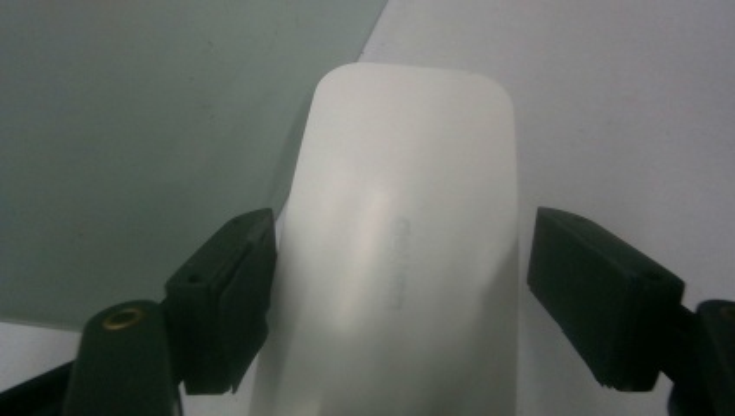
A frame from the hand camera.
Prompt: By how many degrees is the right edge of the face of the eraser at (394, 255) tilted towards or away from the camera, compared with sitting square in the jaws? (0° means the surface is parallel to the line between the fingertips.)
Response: 0°

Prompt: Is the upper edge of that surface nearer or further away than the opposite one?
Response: further away

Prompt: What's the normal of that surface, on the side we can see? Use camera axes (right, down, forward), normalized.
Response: (0.00, -0.27, -0.96)

